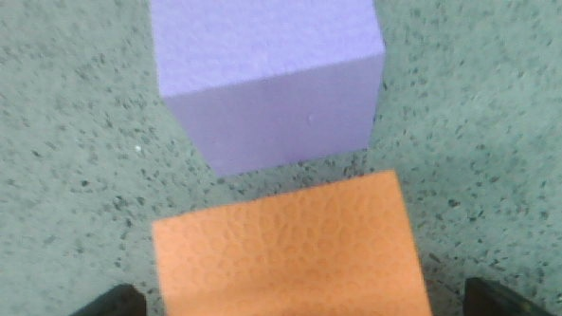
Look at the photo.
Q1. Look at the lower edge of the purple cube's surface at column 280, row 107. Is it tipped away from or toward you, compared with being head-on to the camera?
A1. Away

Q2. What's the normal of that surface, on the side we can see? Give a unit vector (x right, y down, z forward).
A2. [0.15, 0.90, -0.42]

